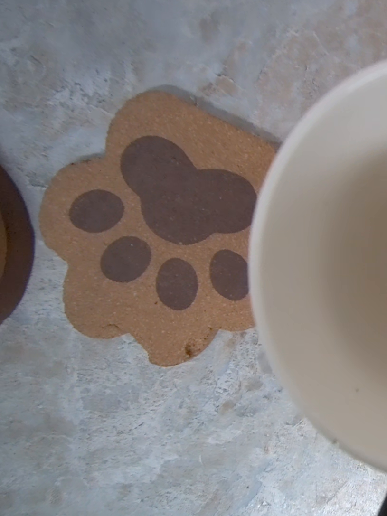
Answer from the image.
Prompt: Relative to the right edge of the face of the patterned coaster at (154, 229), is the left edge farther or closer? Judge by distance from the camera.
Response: Farther

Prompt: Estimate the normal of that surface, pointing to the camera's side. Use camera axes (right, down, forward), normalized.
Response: x=-0.59, y=-0.02, z=-0.81

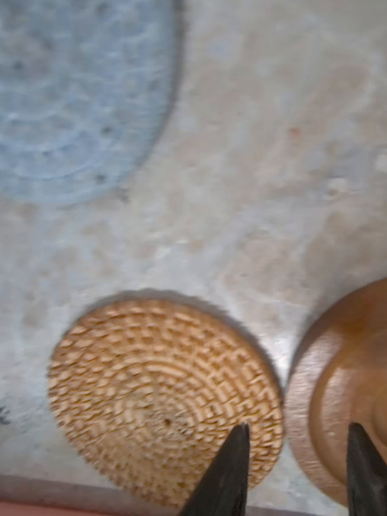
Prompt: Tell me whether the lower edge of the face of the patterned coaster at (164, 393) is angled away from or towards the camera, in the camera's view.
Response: Away

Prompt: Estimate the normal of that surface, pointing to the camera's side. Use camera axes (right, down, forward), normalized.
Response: x=-0.38, y=0.30, z=-0.87

